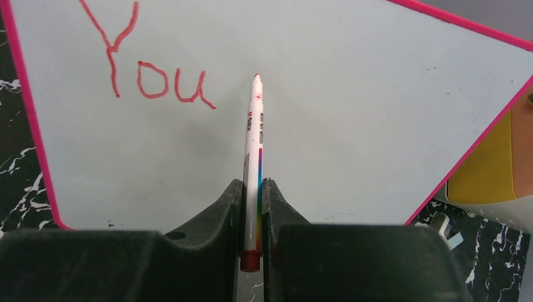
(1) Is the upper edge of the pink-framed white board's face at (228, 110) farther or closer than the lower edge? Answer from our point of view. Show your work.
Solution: Normal (right, down, forward): x=0.11, y=0.59, z=-0.80
Result: Closer
